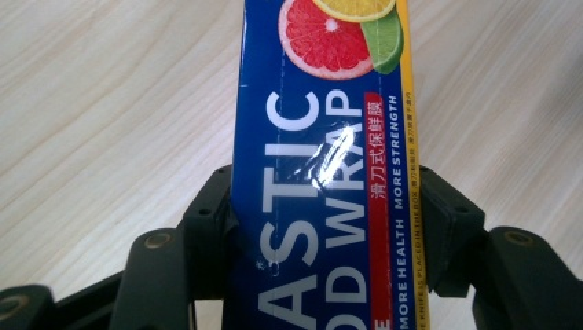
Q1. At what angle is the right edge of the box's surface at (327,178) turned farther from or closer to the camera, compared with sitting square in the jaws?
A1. 1° farther

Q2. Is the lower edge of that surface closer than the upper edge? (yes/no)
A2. Yes

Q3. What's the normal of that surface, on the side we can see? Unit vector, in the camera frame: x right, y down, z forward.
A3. [0.01, -0.25, -0.97]

